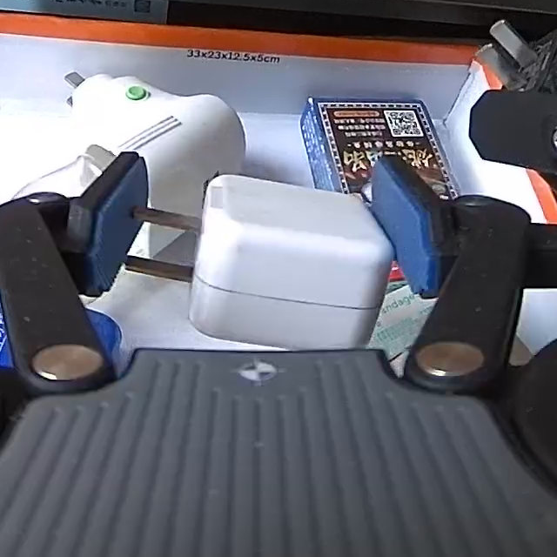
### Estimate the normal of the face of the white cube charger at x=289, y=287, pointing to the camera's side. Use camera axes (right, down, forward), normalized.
x=-0.04, y=0.47, z=-0.88

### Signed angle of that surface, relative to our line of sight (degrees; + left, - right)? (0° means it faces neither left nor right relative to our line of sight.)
1

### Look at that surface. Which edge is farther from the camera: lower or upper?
The lower edge

